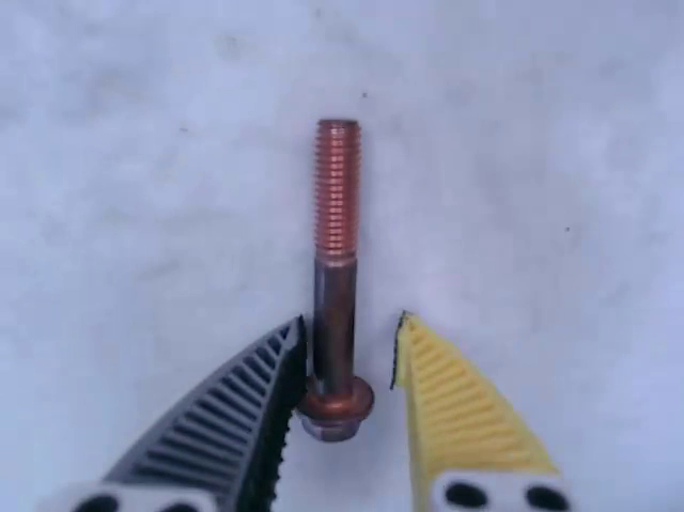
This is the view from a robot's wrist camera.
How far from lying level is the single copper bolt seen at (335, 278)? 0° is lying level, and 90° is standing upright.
7 deg

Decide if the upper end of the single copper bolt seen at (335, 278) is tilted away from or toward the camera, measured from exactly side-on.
toward

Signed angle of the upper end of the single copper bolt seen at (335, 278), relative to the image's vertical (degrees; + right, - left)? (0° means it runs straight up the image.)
1

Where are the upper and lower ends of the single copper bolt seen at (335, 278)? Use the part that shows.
(337, 120) and (334, 441)

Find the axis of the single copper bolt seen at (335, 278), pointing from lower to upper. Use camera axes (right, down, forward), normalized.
[0.01, -0.96, -0.26]

